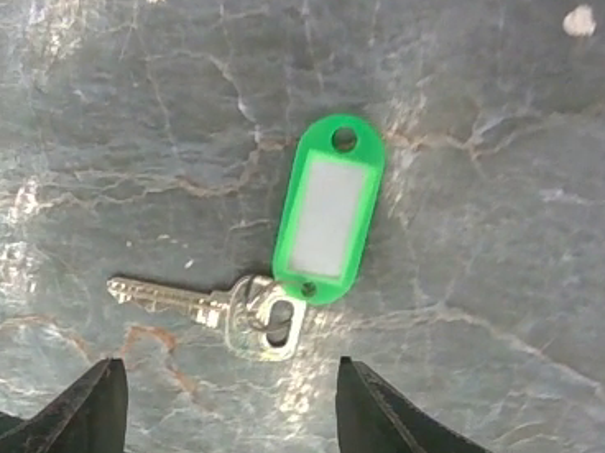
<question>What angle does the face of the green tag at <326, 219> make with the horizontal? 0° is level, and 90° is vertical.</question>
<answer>5°</answer>
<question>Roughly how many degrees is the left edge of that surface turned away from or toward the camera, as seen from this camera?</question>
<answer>Toward the camera by 3°</answer>
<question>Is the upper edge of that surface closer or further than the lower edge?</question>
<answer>Closer</answer>
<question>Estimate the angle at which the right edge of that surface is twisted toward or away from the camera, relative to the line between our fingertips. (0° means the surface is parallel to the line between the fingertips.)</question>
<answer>Toward the camera by 4°</answer>
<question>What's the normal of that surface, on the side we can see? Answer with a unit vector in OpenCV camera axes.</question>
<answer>x=0.02, y=0.17, z=-0.98</answer>
